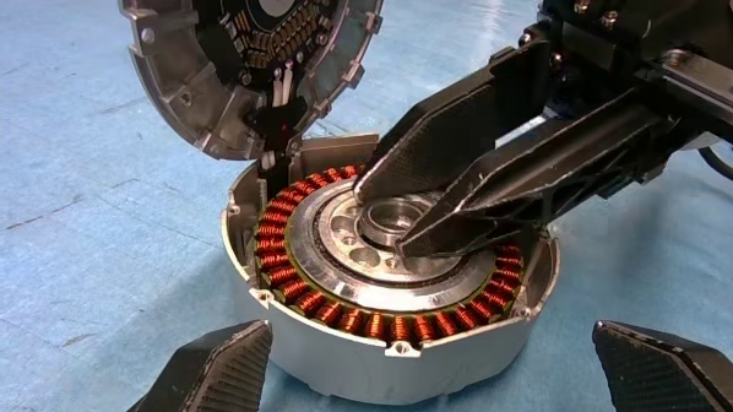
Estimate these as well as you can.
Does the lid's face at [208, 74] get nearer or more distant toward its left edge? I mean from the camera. Nearer
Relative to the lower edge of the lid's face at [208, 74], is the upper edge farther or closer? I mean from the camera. Closer
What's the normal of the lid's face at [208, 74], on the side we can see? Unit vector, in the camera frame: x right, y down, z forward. [0.87, 0.33, -0.37]
